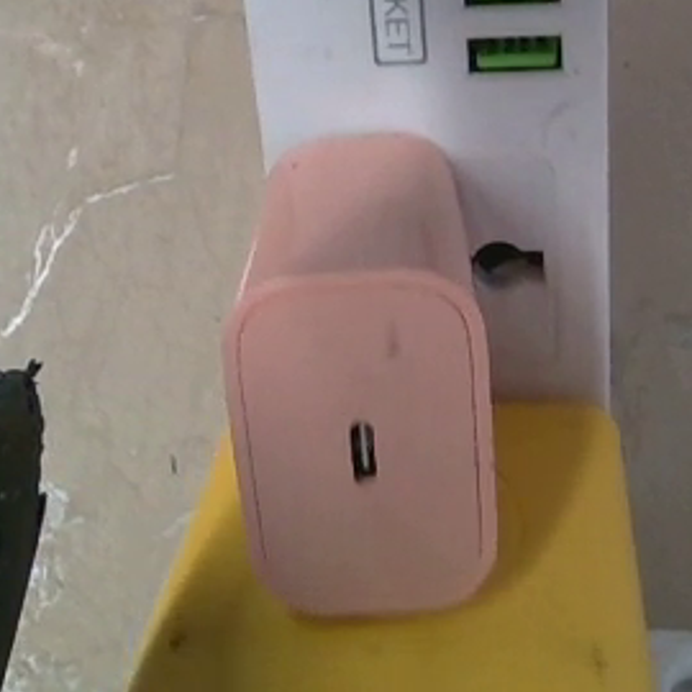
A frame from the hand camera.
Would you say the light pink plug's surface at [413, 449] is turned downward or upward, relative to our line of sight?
Downward
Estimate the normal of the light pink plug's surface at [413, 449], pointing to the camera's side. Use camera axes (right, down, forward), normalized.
x=-0.03, y=0.51, z=-0.86
